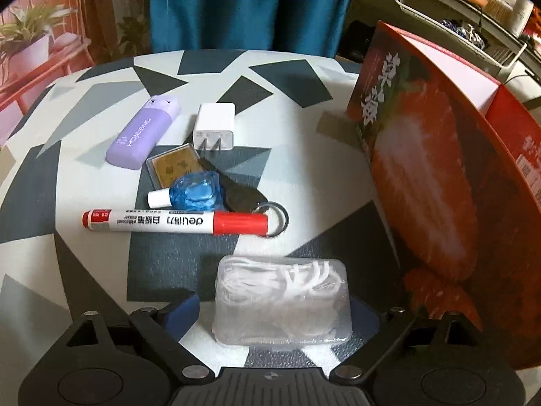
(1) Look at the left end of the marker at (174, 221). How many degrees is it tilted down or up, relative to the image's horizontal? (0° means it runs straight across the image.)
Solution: 2 degrees up
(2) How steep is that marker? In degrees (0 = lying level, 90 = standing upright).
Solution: 0 degrees
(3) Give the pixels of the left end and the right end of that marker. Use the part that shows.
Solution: (82, 219) and (268, 225)
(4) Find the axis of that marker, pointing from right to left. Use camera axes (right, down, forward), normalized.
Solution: [-0.99, -0.05, -0.13]
